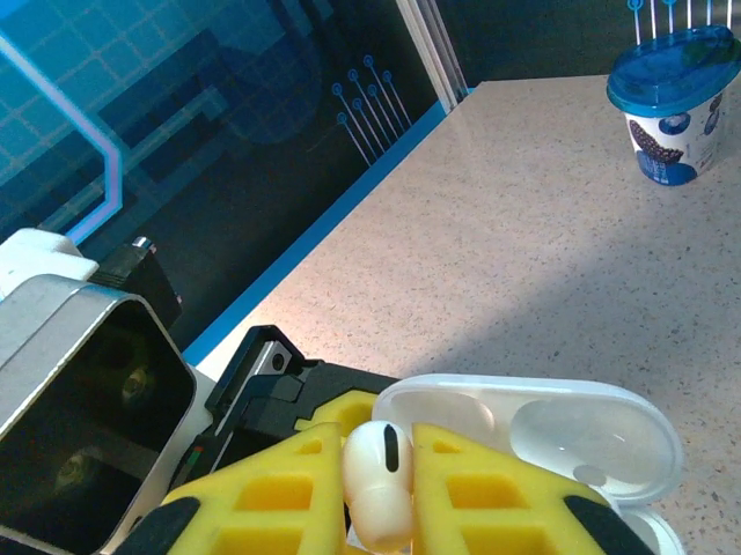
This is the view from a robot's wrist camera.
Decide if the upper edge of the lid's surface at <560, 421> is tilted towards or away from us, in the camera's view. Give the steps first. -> Normal (right, down, forward): x=-0.52, y=0.17, z=-0.84
Result: towards us
